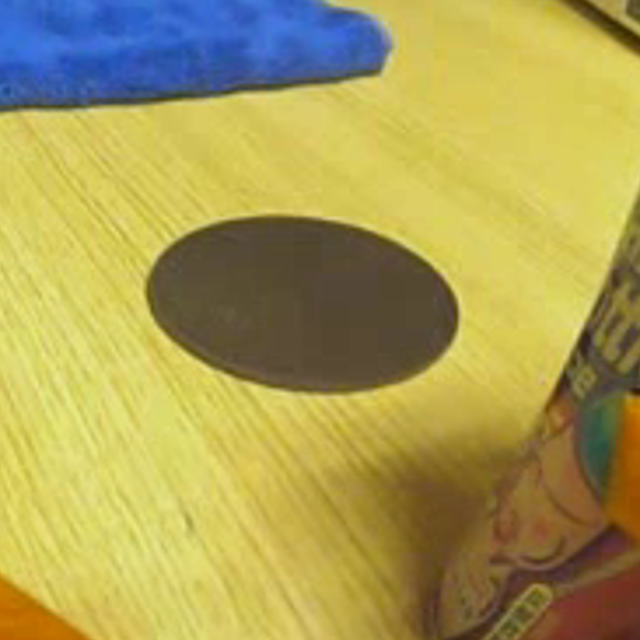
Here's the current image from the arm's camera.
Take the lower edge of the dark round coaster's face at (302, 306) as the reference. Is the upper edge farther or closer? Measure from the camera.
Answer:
farther
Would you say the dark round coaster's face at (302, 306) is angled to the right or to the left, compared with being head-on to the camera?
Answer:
right
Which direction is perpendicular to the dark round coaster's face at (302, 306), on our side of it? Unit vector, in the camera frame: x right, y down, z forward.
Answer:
x=0.19, y=-0.80, z=-0.58
